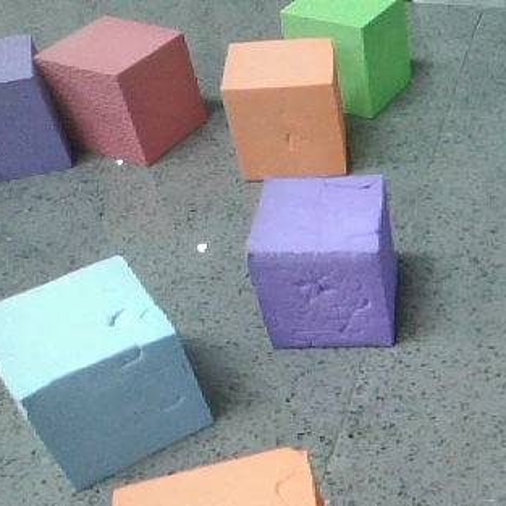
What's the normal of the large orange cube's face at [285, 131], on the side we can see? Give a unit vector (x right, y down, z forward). (-0.09, 0.63, -0.77)
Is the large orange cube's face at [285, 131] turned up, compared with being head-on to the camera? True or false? False.
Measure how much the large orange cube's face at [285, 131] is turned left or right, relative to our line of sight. 5 degrees left.
